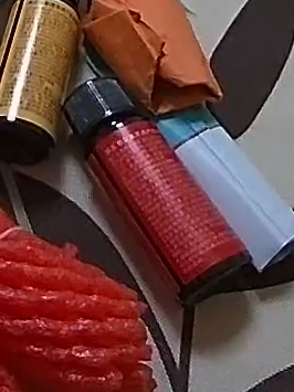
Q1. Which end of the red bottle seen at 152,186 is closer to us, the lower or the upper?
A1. Lower.

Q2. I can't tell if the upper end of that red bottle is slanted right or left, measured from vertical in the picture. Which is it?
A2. Left.

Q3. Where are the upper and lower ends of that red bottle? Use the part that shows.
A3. 81,84 and 225,286

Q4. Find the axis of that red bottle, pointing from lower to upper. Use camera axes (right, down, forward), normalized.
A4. x=-0.52, y=-0.77, z=0.37

